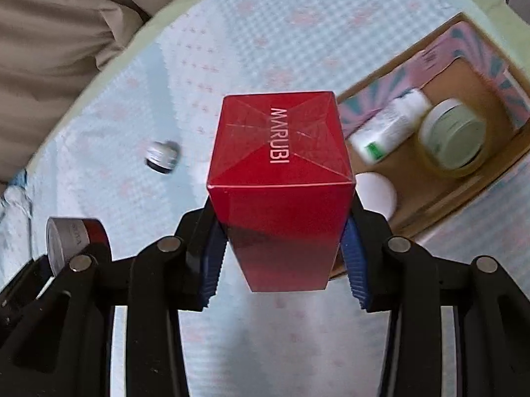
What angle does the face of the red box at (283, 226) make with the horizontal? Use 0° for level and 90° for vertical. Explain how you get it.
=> Normal (right, down, forward): (-0.08, 0.84, -0.54)
Up: (-0.50, -0.09, -0.86)
Result: 65 deg.
